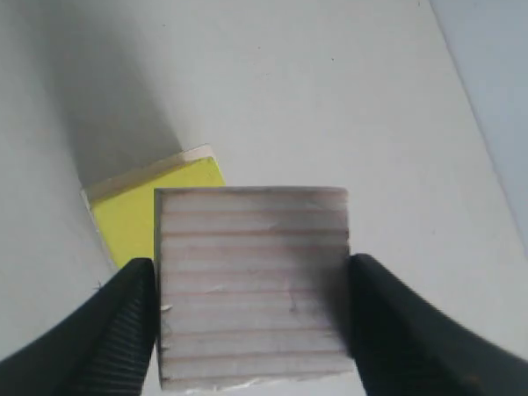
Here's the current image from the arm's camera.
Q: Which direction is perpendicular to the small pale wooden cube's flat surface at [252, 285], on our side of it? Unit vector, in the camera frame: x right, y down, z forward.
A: (0.23, -0.04, -0.97)
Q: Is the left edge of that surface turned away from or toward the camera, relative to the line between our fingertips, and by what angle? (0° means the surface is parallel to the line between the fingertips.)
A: Toward the camera by 10 deg.
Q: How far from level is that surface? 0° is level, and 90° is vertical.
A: 9 deg.
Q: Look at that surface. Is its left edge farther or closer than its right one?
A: Closer.
